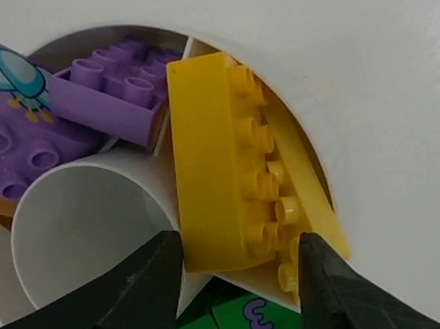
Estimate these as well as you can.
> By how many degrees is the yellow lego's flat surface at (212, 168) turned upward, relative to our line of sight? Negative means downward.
2
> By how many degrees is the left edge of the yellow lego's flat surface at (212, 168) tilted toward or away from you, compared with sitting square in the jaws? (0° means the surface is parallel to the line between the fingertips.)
away from me by 11°
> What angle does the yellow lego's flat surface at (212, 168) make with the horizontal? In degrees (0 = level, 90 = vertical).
13°
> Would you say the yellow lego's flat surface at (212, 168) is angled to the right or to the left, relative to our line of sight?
to the left
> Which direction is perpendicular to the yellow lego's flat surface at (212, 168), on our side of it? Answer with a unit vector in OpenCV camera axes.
(-0.27, -0.04, -0.96)
